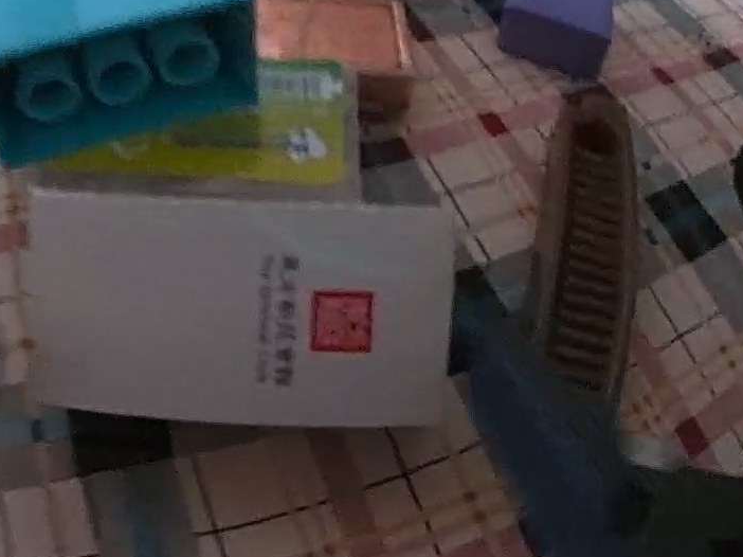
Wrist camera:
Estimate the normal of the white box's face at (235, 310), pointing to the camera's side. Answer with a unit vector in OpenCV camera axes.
[0.18, 0.12, -0.98]

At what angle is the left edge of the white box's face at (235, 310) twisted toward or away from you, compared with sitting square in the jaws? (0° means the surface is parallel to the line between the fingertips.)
away by 3 degrees

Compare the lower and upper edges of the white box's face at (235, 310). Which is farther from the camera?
lower

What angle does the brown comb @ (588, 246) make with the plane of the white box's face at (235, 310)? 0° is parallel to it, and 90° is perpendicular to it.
36 degrees

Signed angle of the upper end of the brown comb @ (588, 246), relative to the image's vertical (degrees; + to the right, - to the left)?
2

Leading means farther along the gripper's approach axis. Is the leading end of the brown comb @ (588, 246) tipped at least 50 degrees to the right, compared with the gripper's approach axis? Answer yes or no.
no

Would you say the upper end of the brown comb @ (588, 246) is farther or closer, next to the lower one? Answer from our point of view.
farther

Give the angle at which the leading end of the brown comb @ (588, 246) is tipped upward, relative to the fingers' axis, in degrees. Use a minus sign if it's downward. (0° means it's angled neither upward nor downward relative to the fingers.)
33

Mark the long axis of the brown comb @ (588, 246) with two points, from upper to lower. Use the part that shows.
(586, 82) and (575, 409)

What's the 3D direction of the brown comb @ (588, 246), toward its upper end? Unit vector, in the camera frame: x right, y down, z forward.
[0.24, -0.81, 0.54]

